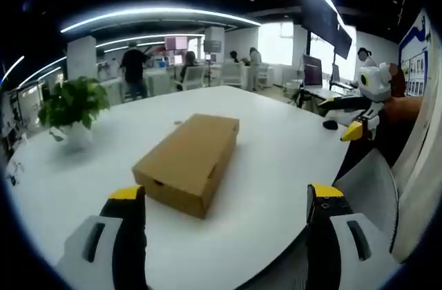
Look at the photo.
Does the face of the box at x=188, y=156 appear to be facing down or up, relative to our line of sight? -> Up.
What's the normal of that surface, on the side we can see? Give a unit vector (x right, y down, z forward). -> [0.01, -0.82, -0.57]
